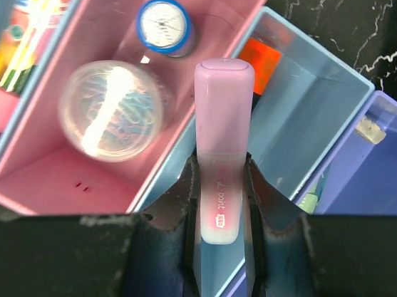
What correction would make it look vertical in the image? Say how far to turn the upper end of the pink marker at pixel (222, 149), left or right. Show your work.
Ends: upper (225, 58); lower (219, 244)
Result: Turn it 2 degrees left
